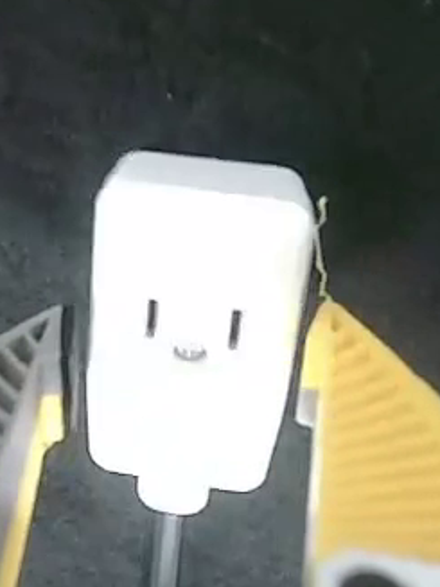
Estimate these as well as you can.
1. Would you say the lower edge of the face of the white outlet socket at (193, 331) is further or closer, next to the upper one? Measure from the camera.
Further.
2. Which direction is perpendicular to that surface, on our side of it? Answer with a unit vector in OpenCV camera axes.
x=-0.01, y=0.45, z=-0.89
